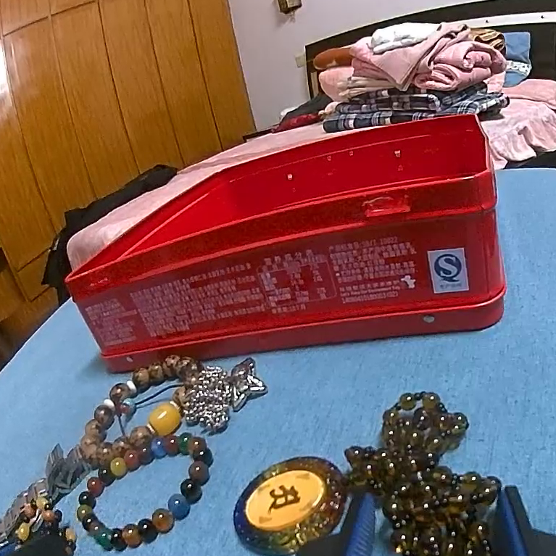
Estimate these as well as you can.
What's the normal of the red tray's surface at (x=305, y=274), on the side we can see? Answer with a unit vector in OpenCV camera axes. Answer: (-0.34, 0.45, -0.83)
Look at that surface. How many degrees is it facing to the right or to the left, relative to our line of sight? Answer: 19° to the left.
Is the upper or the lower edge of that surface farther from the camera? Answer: The lower edge.
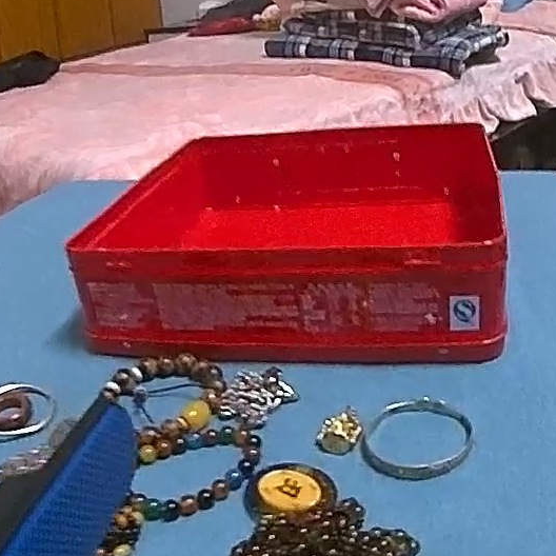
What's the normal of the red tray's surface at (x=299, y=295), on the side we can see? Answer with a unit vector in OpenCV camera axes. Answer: (-0.23, 0.45, -0.86)
